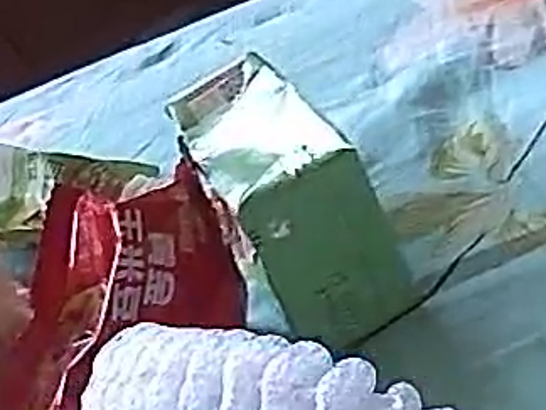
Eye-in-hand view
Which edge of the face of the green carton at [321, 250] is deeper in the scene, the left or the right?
right
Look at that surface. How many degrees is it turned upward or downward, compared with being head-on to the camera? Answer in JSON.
{"direction": "down", "degrees": 24}
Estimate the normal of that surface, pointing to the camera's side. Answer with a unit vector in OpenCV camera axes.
[0.27, 0.35, -0.90]
